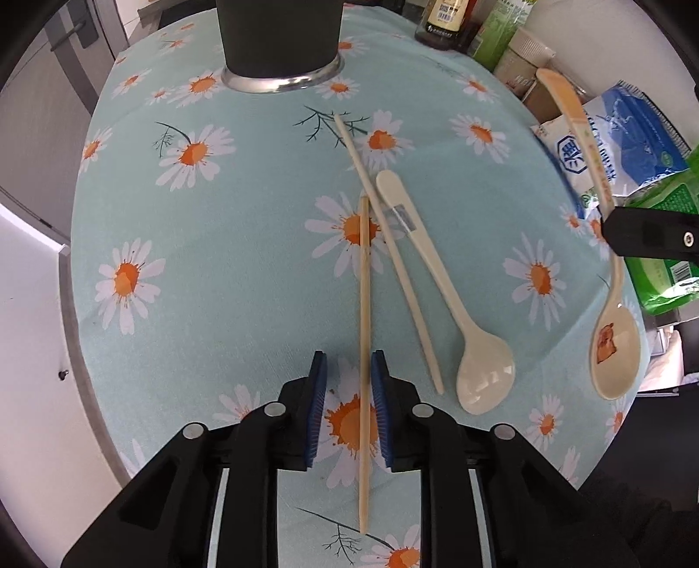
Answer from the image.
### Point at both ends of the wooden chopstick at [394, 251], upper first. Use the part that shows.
[335, 114] and [441, 394]

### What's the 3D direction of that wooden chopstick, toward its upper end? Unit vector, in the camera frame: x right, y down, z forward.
[-0.30, -0.93, 0.22]

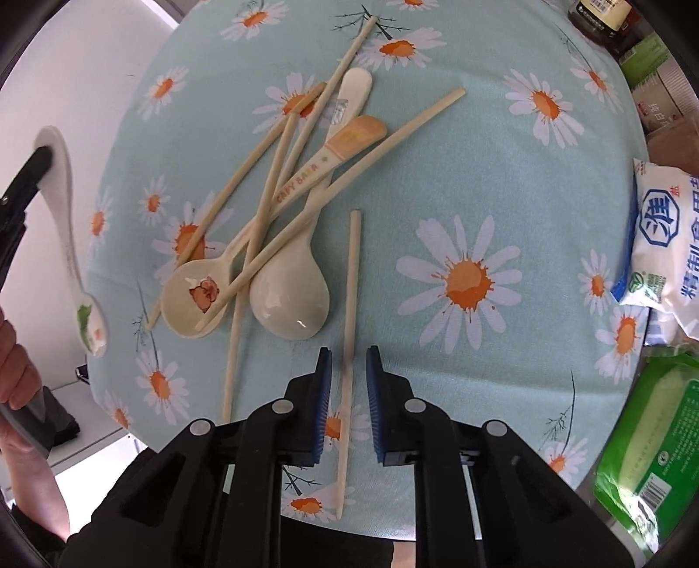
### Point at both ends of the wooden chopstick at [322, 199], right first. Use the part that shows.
[464, 89] and [197, 331]

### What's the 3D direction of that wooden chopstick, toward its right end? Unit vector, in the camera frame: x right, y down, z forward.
[0.72, -0.69, 0.00]

